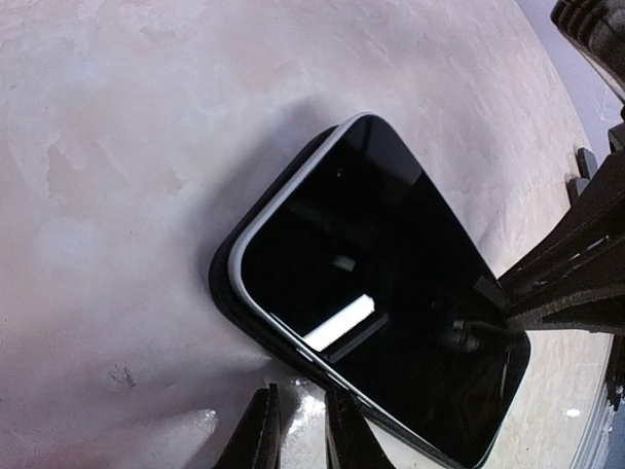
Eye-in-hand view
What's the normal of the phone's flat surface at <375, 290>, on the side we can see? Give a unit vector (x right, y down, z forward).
(0.53, -0.14, -0.84)

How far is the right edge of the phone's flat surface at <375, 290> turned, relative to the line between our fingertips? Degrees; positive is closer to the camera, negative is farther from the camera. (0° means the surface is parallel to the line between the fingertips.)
-30

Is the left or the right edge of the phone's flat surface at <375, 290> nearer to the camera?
left

